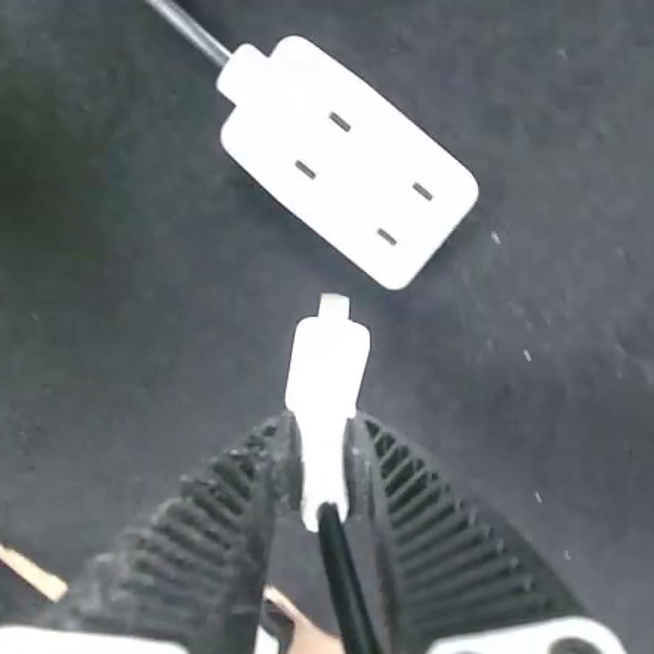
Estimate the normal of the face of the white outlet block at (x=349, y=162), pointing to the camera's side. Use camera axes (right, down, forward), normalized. (-0.08, 0.28, -0.96)
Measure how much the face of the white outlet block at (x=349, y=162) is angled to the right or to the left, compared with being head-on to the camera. 3° to the left
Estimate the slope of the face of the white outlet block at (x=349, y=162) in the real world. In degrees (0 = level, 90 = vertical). 2°
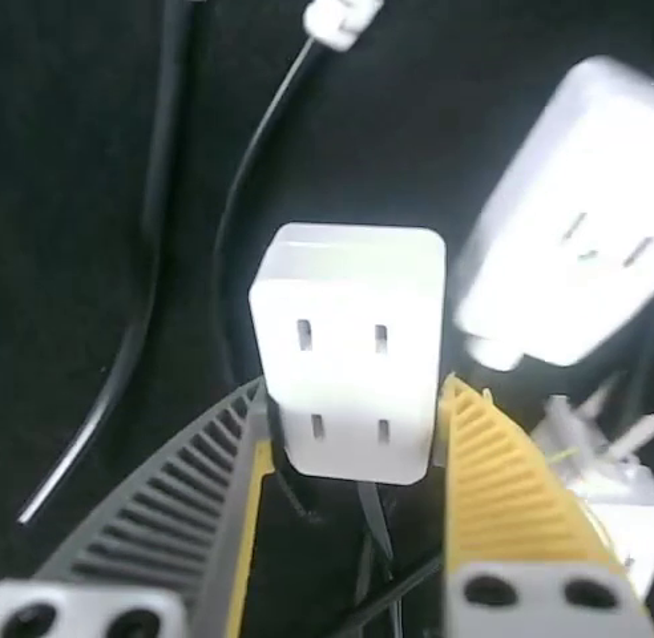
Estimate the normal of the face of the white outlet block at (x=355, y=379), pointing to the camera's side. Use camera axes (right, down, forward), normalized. (-0.20, 0.63, -0.75)
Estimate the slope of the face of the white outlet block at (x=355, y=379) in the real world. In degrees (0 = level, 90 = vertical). 8°
